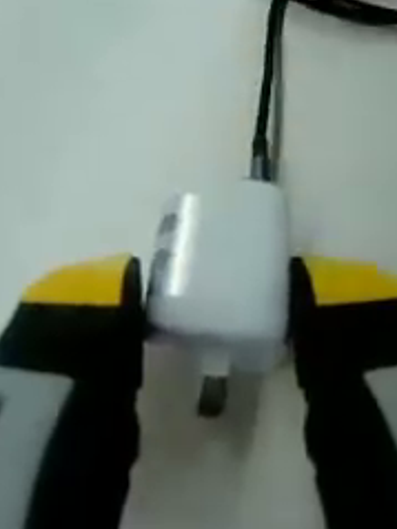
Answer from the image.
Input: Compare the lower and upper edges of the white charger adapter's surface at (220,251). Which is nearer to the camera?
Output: Lower
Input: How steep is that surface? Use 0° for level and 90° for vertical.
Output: 5 deg
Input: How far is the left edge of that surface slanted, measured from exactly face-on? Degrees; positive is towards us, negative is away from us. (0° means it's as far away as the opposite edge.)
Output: 3
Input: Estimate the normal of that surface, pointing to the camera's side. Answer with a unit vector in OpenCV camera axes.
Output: (0.01, -0.51, -0.86)
